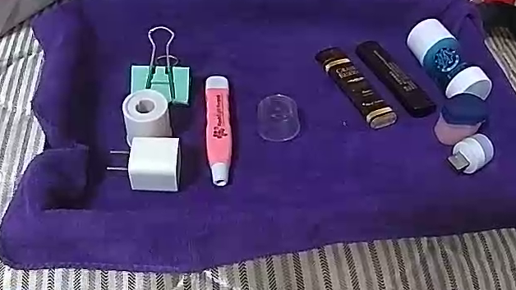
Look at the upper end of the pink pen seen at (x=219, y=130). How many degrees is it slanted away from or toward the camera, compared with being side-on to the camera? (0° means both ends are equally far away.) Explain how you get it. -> Ends: upper (x=217, y=75); lower (x=221, y=186)
Axis, lower to upper (right, down, forward): [-0.07, -0.80, 0.60]
Result: away by 39 degrees
